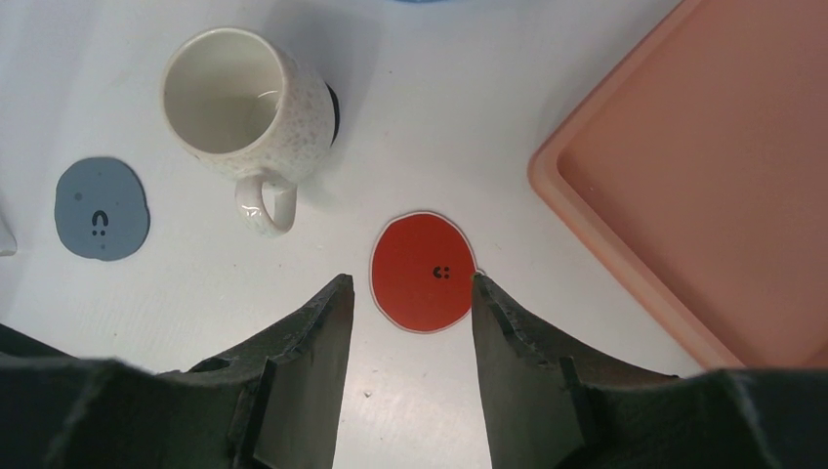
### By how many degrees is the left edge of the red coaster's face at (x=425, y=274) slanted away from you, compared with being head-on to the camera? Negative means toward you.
6

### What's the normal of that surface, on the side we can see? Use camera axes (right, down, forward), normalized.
[-0.12, -0.02, -0.99]

